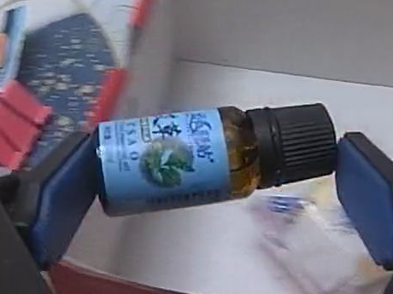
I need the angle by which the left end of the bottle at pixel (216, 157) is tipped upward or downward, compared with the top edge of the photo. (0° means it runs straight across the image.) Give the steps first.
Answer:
Ends: left (96, 175); right (335, 134)
Result: 10 degrees down
